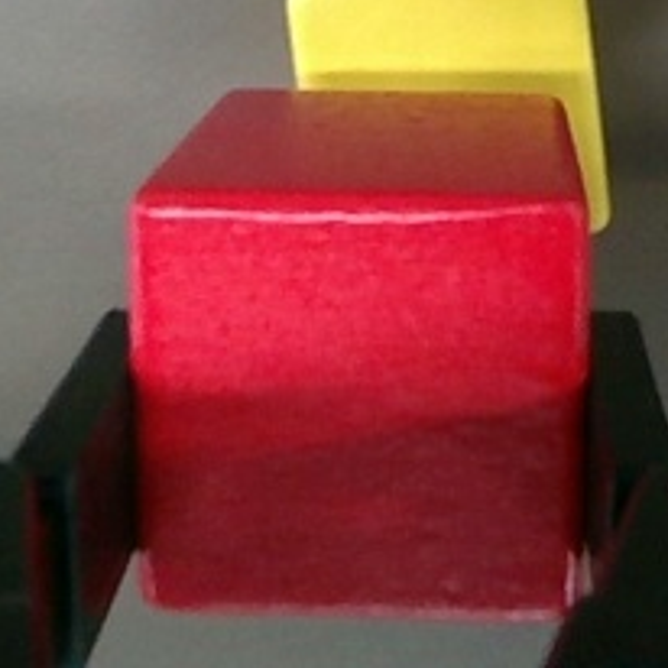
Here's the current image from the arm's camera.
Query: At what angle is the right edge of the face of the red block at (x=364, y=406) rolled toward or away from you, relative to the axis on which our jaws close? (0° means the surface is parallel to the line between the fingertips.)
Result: toward me by 2°
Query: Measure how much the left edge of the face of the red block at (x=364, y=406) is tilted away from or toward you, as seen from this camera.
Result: away from me by 6°
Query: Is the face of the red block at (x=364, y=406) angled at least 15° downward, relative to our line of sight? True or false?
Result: true
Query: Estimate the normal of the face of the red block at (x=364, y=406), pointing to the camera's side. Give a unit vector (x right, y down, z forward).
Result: [-0.12, 0.37, -0.92]
